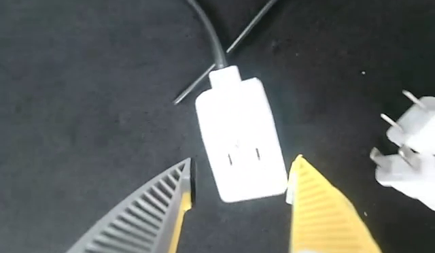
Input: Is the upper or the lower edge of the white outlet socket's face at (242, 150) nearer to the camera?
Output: upper
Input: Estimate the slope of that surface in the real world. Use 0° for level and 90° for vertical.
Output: 14°
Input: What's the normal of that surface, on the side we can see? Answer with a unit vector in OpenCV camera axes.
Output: (-0.11, 0.17, -0.98)
